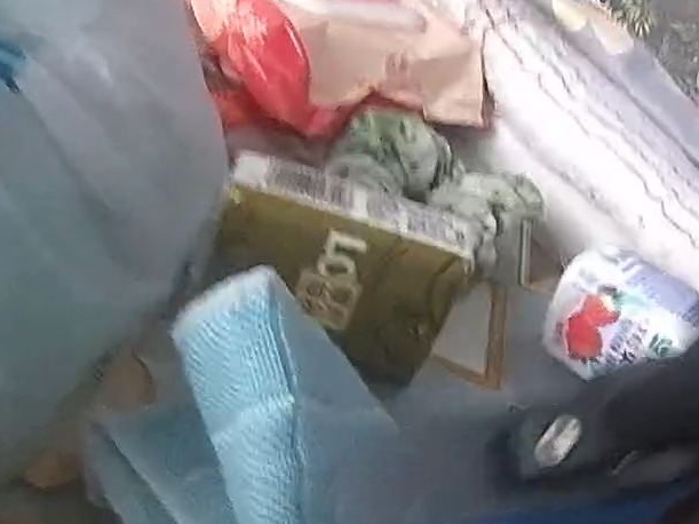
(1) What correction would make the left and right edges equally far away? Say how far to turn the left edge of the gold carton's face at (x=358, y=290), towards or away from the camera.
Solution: 0 deg
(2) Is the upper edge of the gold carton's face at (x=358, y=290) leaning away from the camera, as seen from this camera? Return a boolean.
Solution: false
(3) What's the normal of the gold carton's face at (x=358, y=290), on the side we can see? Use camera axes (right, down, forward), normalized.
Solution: x=-0.01, y=0.53, z=-0.85
